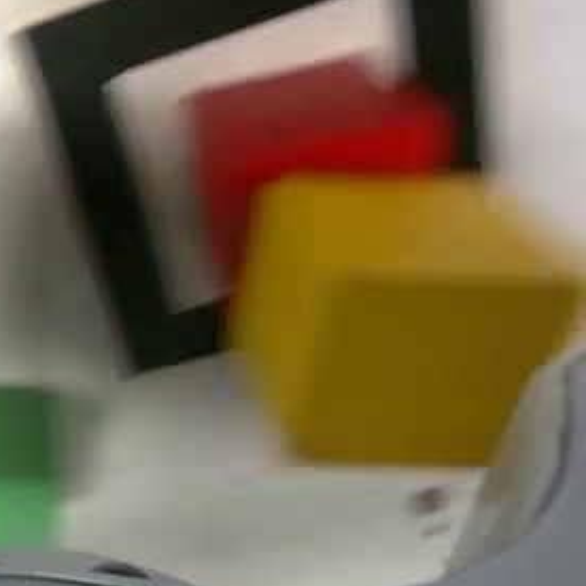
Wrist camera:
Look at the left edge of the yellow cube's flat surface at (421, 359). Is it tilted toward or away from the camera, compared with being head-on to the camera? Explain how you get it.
Normal (right, down, forward): x=0.21, y=0.47, z=-0.86
Result: Toward the camera.
